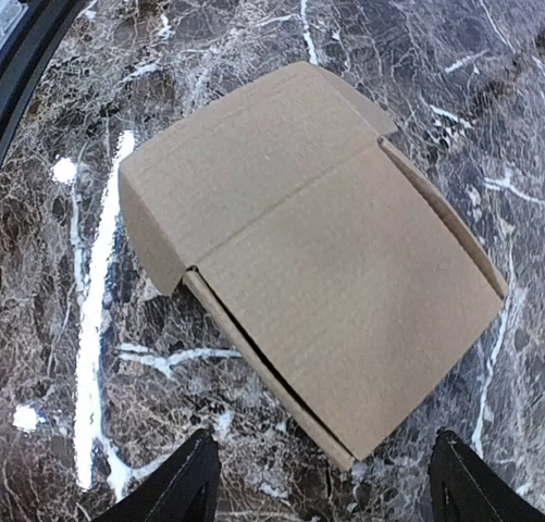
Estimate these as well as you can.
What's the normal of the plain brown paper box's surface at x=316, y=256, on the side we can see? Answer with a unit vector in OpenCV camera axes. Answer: x=0.11, y=-0.24, z=-0.97
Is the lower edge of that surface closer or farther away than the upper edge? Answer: closer
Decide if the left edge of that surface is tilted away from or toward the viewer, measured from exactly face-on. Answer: toward
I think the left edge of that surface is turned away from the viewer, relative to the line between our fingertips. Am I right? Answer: no
